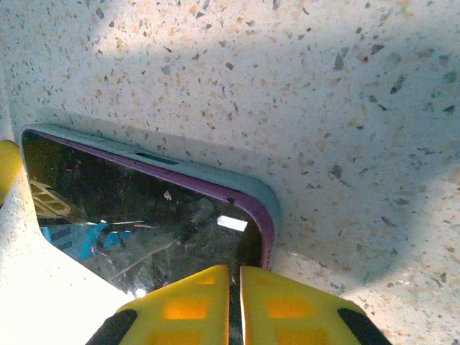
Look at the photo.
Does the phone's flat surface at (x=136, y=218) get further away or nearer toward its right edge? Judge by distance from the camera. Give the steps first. Normal (right, down, forward): (-0.51, 0.26, -0.82)
Result: nearer
